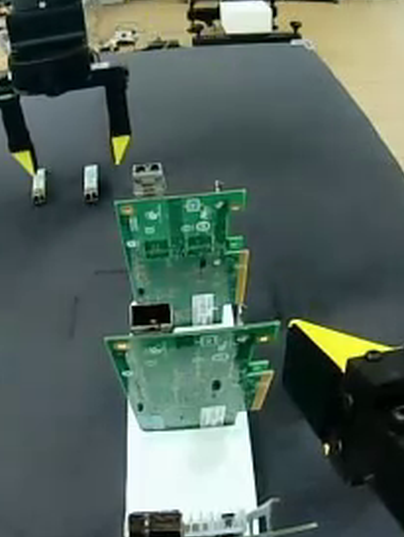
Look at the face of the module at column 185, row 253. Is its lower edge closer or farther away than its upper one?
Farther away
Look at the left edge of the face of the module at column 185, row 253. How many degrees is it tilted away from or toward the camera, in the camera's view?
Toward the camera by 6 degrees
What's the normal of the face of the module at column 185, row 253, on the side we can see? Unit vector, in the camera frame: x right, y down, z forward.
(0.10, 0.76, -0.64)
